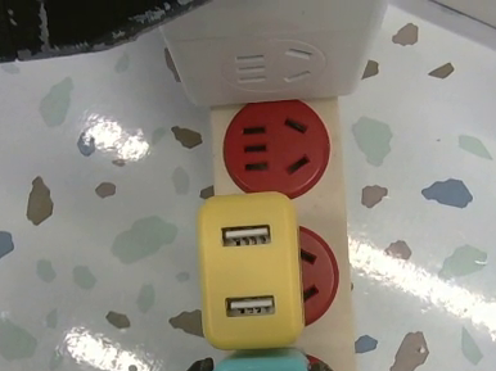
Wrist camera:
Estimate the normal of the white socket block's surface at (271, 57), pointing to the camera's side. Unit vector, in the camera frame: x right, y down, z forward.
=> x=0.01, y=0.96, z=-0.28
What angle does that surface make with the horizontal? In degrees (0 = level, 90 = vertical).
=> 88°
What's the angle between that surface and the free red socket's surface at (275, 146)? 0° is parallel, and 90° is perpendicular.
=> 86°
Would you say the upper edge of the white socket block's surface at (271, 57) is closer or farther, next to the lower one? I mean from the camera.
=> closer
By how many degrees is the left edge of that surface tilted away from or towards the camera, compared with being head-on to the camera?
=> 2° towards
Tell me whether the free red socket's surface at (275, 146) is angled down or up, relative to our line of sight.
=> up
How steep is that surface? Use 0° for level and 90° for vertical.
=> 4°
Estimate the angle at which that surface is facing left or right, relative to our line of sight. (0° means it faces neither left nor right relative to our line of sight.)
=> 5° left
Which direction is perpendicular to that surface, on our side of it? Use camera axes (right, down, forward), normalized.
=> x=-0.13, y=-0.21, z=-0.97
